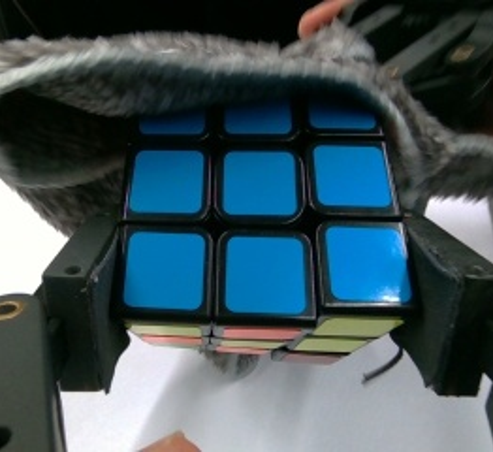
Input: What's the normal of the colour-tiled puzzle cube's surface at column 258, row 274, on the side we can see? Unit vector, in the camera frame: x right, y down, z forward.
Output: (0.00, -0.39, -0.92)
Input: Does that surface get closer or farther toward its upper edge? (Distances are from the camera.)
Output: farther
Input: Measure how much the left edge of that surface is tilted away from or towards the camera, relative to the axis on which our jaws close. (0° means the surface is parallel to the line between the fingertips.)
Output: away from the camera by 4°
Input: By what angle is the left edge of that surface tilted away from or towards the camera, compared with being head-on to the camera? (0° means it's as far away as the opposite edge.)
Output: towards the camera by 2°
